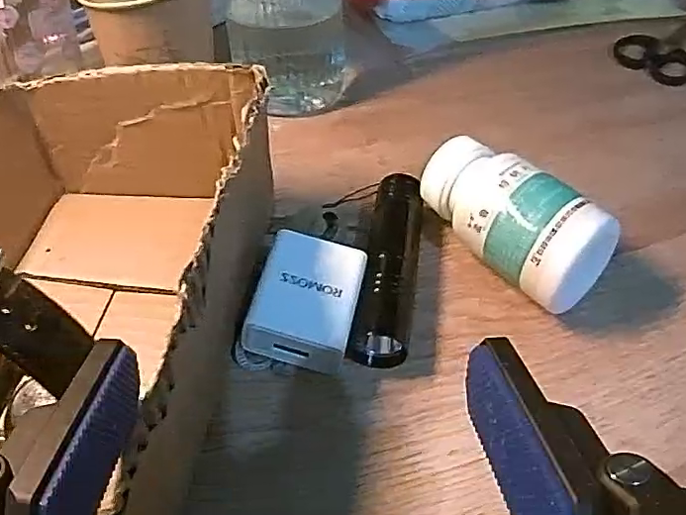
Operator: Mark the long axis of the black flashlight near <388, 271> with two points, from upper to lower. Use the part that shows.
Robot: <400, 173> and <375, 368>
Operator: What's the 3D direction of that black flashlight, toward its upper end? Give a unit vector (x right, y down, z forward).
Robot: x=0.15, y=-0.74, z=0.66
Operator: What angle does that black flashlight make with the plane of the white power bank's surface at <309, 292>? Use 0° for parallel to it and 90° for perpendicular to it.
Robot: 8 degrees.
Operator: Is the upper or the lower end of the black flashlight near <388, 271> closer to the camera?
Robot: Lower.
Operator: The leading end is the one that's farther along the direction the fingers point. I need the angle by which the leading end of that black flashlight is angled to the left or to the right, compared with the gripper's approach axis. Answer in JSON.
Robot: {"direction": "right", "degrees": 12}
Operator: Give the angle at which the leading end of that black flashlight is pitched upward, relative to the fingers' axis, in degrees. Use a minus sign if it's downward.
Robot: 27
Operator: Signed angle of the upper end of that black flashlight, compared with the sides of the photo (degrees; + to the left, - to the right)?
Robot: -7
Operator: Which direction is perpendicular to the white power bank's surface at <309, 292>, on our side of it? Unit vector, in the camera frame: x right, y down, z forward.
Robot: x=0.16, y=-0.52, z=-0.84
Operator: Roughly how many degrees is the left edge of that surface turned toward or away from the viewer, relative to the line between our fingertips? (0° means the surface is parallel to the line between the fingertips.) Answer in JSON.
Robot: {"direction": "toward", "degrees": 6}
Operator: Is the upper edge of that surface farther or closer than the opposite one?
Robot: Farther.
